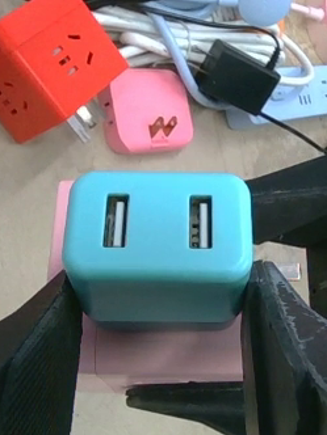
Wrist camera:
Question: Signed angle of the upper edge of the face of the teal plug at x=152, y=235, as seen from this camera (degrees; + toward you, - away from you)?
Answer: -18

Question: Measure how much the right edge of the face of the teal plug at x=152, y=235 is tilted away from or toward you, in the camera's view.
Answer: Toward by 5 degrees.

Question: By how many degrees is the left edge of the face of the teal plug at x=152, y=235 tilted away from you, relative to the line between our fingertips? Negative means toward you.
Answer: 1

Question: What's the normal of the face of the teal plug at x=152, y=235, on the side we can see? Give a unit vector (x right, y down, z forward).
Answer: [-0.07, -0.34, -0.94]

